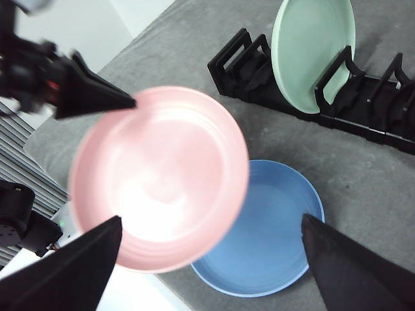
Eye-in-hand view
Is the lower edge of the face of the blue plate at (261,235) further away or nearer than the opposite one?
nearer
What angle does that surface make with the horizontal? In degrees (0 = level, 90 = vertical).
2 deg
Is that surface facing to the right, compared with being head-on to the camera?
no
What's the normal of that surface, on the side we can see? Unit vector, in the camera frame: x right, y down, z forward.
(-0.37, -0.59, -0.72)
